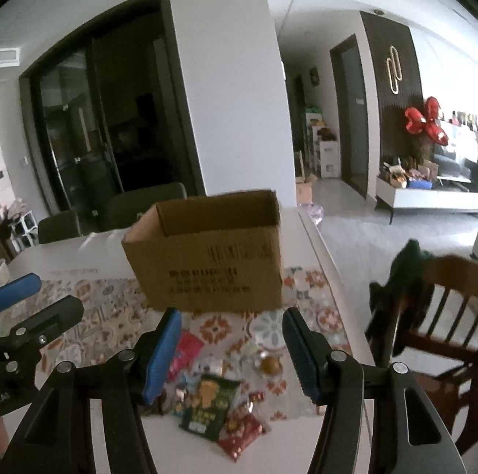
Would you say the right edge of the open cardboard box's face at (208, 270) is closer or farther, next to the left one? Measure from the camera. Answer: closer
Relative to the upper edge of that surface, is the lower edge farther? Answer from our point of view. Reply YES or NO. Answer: YES
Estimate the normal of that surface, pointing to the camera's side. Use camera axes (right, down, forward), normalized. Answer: x=-0.09, y=0.53, z=-0.85
